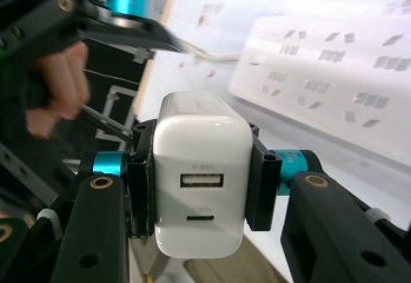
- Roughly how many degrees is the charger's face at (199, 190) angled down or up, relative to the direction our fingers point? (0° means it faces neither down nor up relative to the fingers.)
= 1 degree up
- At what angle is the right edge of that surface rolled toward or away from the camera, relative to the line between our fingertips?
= 1 degree toward the camera
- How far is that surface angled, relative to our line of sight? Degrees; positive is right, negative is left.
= 6
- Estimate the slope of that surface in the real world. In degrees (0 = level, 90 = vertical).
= 63 degrees
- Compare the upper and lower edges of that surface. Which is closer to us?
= The upper edge
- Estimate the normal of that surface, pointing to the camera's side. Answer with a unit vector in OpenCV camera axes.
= (0.12, 0.29, -0.95)
